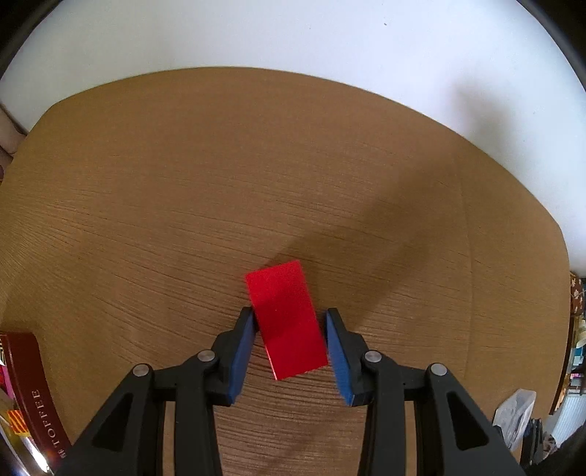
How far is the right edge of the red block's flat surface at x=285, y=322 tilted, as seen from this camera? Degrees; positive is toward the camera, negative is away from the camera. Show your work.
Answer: Normal (right, down, forward): [0.08, -0.33, -0.94]
Result: -3
